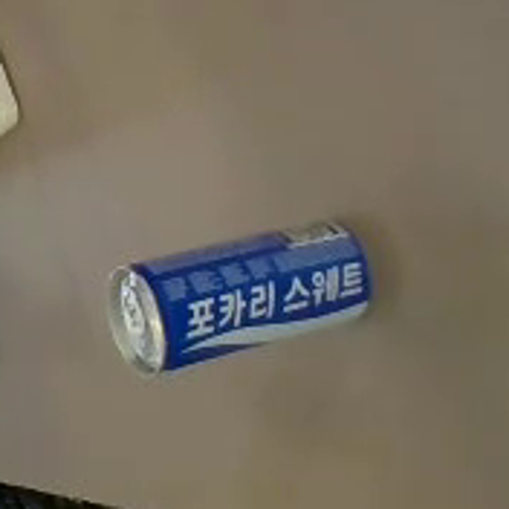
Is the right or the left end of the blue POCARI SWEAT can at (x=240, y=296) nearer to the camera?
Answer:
left
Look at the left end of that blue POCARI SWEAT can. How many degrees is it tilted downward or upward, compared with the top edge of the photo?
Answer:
down by 14 degrees
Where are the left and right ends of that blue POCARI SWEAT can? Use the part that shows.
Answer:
(x=112, y=330) and (x=368, y=265)
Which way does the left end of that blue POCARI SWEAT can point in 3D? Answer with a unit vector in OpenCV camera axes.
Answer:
x=-0.80, y=0.21, z=-0.56
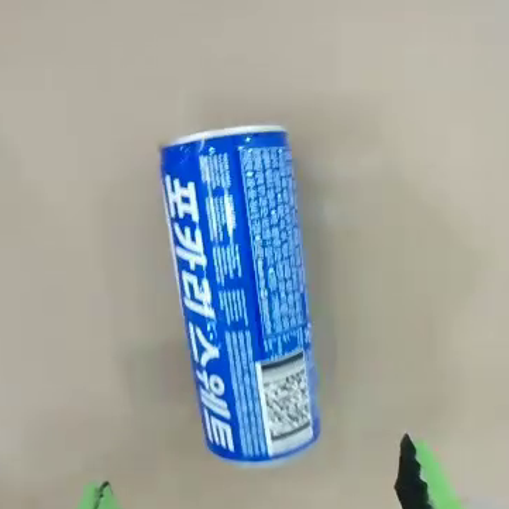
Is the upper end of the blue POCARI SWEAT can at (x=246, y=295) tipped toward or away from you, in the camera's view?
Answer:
toward
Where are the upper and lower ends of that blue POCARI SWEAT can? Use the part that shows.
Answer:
(x=231, y=128) and (x=260, y=463)
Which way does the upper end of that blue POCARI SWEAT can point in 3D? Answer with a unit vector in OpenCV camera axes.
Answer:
x=-0.08, y=-0.99, z=-0.11
